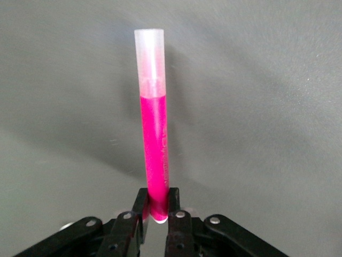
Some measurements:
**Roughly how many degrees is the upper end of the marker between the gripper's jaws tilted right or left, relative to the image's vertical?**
3° left

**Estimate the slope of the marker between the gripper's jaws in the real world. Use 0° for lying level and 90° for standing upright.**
3°

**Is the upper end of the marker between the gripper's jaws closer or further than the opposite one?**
closer

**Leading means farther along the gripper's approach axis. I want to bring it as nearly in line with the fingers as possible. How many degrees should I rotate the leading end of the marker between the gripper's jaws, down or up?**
turn it 73° up

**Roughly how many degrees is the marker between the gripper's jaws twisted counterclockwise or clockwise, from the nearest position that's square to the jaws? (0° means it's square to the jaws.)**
0°

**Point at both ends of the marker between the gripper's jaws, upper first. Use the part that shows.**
(149, 29) and (160, 223)

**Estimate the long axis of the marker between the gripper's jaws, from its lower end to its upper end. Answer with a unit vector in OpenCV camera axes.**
x=-0.02, y=-0.93, z=-0.36

